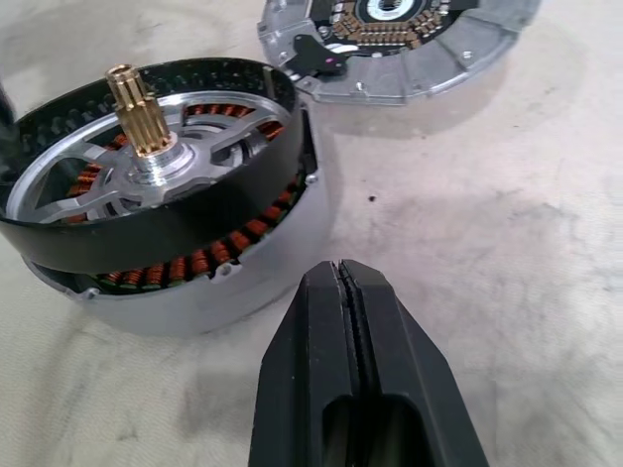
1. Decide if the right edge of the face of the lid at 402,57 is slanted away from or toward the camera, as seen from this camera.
toward the camera
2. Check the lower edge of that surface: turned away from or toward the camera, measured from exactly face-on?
toward the camera
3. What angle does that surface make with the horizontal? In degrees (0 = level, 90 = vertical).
7 deg
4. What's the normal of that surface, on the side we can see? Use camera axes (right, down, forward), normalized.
[-0.23, -0.50, -0.83]
